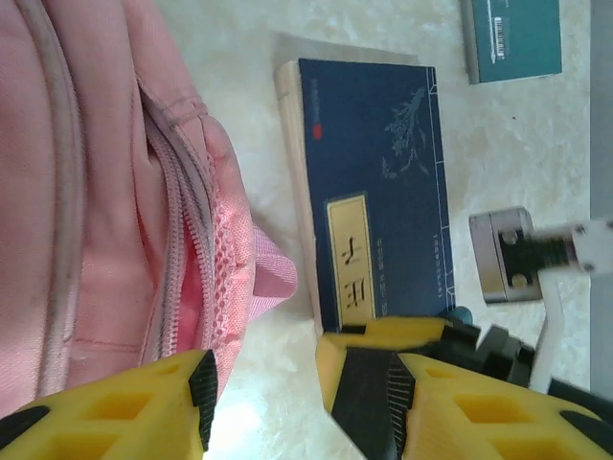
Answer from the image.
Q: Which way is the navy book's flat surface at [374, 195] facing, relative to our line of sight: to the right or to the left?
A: Right
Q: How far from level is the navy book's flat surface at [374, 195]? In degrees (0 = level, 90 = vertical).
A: 0°
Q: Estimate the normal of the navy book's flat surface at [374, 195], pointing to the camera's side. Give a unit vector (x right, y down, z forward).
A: (0.58, 0.05, -0.81)
